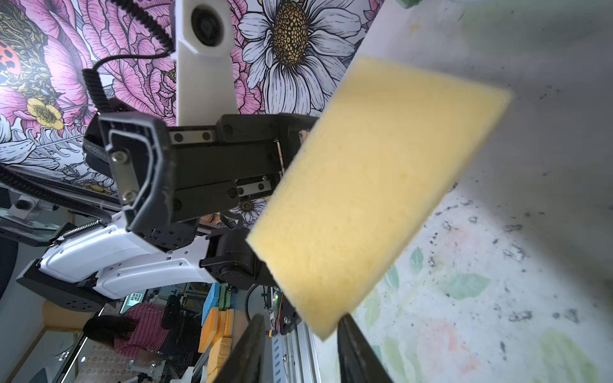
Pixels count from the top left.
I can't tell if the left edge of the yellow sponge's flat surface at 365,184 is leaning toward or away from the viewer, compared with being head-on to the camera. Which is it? Away.
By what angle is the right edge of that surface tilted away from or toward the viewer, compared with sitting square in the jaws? Toward by 31 degrees.
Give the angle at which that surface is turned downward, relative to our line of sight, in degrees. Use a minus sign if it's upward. -18
